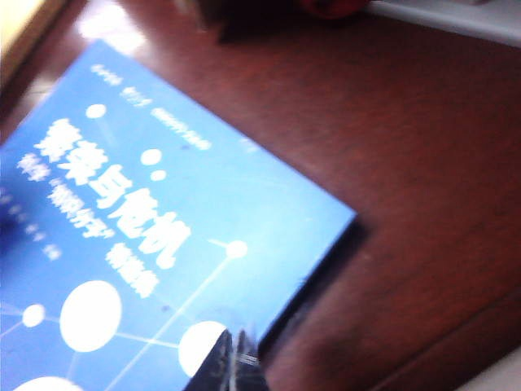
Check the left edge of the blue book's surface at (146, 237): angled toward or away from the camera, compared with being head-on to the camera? Away
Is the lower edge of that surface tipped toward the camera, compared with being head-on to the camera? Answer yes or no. Yes
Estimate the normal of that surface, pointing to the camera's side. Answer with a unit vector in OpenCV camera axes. (-0.23, -0.28, -0.93)
